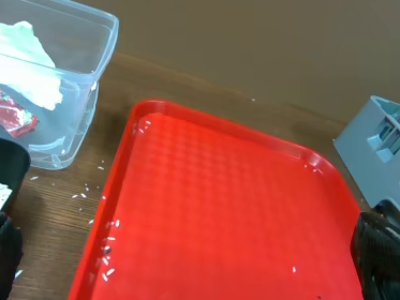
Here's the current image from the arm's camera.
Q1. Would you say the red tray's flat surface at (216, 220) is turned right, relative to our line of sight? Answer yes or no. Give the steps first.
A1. Normal (right, down, forward): [0.36, -0.75, -0.55]
Result: Yes

